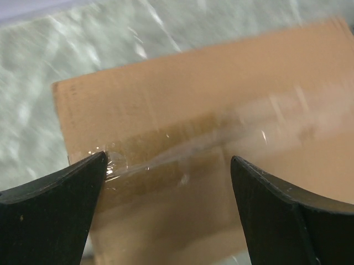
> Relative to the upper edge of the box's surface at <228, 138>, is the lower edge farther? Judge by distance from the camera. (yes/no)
No
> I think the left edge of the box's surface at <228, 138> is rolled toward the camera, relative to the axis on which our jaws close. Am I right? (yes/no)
Yes
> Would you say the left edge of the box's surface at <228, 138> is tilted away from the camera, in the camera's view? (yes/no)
No
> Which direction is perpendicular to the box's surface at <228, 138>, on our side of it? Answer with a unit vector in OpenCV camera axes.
(0.17, -0.19, -0.97)
